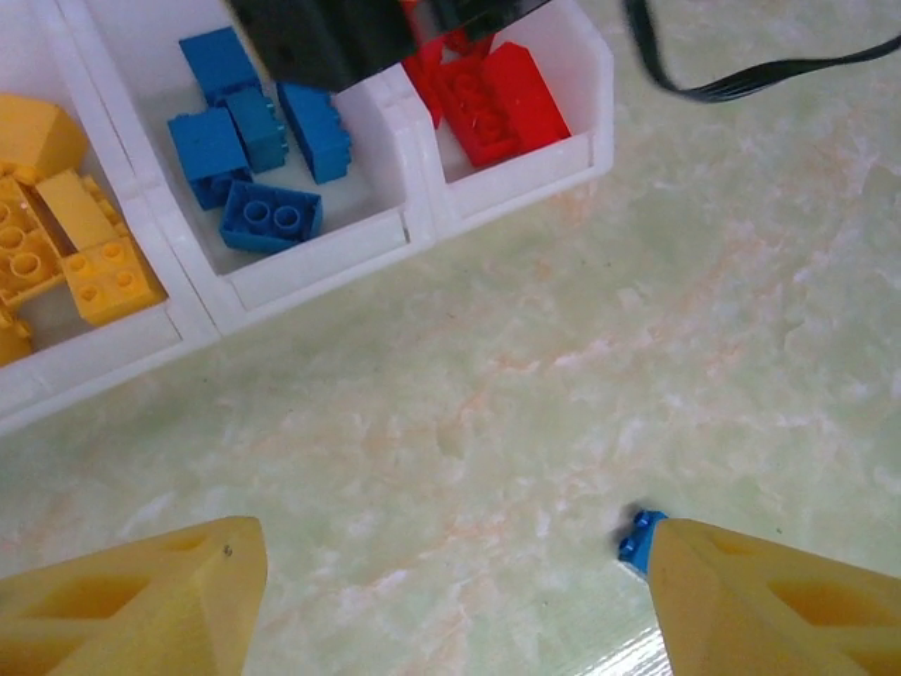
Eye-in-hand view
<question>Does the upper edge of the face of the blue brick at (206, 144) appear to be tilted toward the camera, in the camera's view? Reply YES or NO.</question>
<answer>NO</answer>
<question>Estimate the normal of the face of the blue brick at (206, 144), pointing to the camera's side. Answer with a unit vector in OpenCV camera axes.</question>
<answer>(0.15, -0.29, -0.95)</answer>
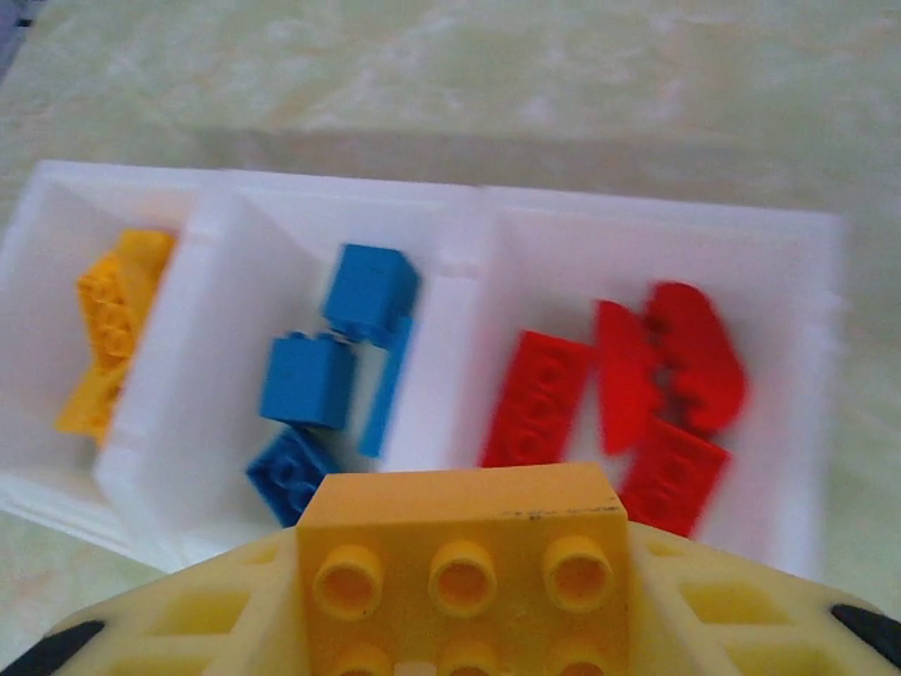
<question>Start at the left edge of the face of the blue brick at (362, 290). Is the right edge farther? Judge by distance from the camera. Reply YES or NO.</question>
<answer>NO</answer>
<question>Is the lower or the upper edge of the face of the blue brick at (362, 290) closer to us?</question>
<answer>lower</answer>
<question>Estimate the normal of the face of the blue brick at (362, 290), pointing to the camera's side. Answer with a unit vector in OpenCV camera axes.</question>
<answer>(-0.24, -0.29, -0.93)</answer>
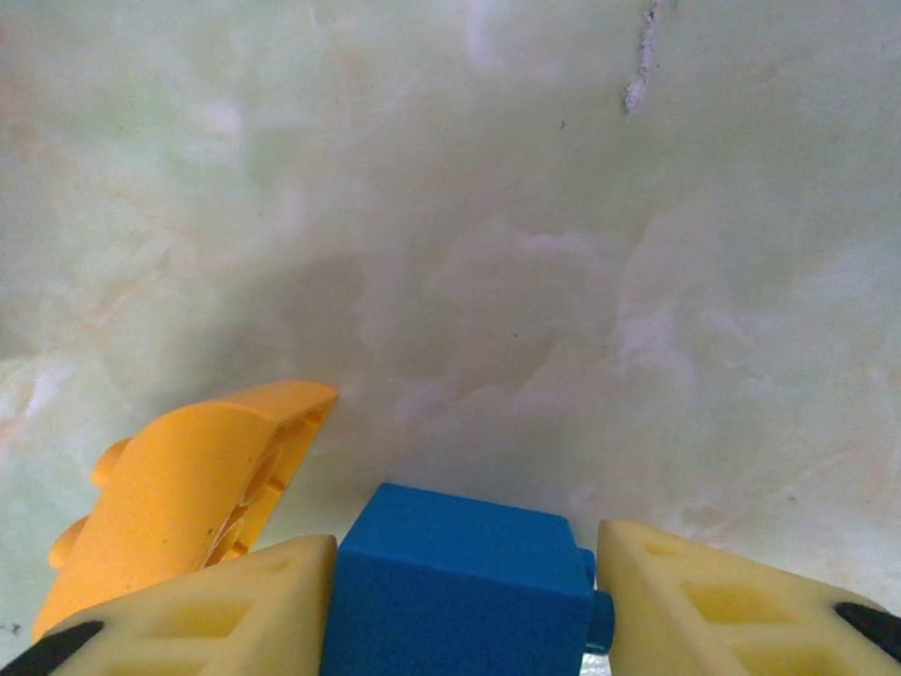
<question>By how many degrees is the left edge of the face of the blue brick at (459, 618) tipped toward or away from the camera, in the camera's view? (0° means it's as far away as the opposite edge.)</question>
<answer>5° away</answer>
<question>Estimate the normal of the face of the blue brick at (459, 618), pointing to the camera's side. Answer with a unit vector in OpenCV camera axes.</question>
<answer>(-0.09, 0.02, -1.00)</answer>
